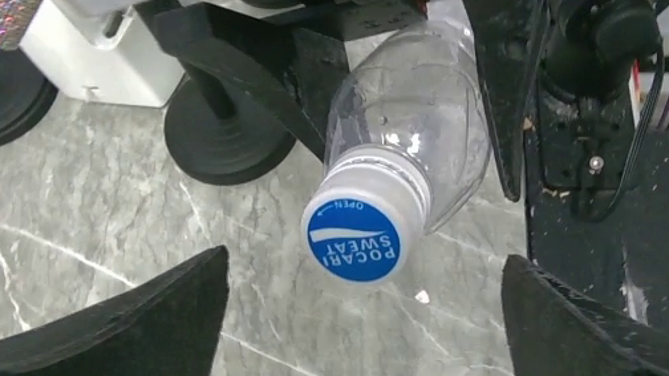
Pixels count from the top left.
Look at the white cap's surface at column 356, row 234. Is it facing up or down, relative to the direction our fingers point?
up

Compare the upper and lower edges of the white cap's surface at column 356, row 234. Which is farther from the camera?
the lower edge

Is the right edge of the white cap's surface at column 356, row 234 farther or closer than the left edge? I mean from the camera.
closer

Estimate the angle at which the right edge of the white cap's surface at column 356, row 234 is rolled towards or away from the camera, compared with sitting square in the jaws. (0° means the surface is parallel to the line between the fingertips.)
14 degrees towards the camera

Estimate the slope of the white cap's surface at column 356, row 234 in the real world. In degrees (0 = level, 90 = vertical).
48 degrees

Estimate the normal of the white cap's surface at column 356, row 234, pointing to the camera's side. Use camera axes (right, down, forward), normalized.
[-0.33, 0.38, -0.86]

